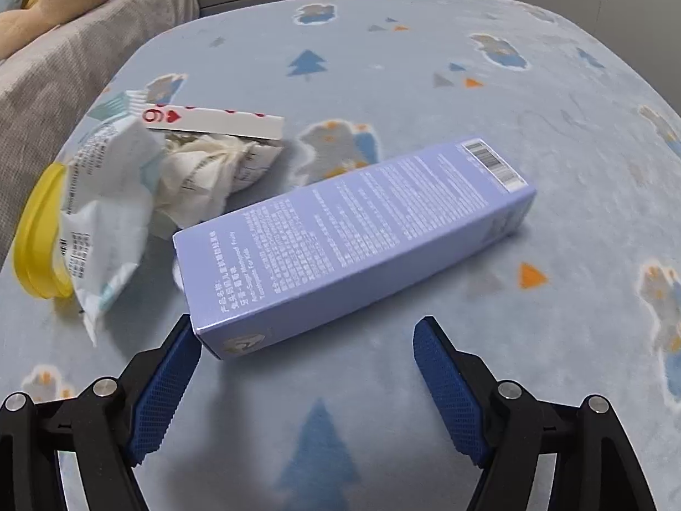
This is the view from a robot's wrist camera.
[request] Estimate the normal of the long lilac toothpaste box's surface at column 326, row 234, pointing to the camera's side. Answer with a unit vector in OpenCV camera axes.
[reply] x=0.04, y=-0.54, z=-0.84
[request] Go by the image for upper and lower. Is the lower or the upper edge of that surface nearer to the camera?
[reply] lower
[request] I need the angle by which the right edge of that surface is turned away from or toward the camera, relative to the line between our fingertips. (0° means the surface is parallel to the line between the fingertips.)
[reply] toward by 2 degrees
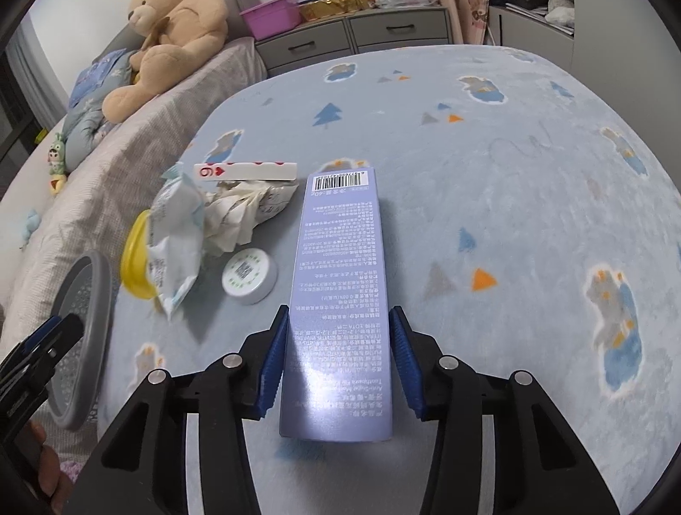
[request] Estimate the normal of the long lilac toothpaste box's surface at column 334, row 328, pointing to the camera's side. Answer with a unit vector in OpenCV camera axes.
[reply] x=-0.16, y=-0.55, z=-0.82
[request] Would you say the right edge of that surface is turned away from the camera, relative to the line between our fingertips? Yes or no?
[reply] no
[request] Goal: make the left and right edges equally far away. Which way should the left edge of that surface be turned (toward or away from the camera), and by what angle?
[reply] turn it toward the camera by 11 degrees
